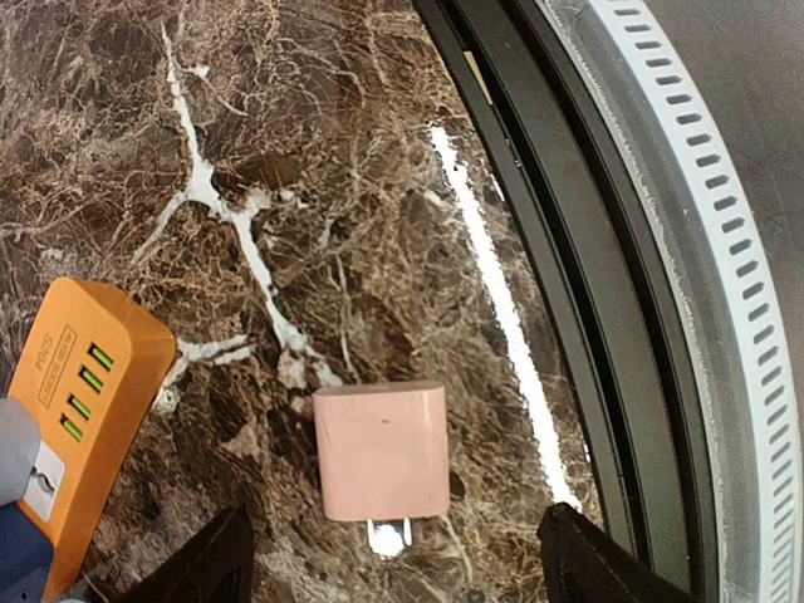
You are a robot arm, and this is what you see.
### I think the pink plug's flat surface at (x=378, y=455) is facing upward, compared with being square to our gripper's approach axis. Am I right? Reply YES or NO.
YES

